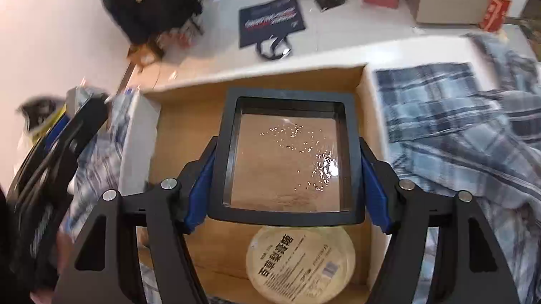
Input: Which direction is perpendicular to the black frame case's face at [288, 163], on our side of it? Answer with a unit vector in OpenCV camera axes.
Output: [-0.09, -0.34, -0.94]
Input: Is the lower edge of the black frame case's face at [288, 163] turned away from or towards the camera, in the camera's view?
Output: Towards
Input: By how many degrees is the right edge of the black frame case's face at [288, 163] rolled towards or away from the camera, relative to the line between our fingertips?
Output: 2 degrees towards
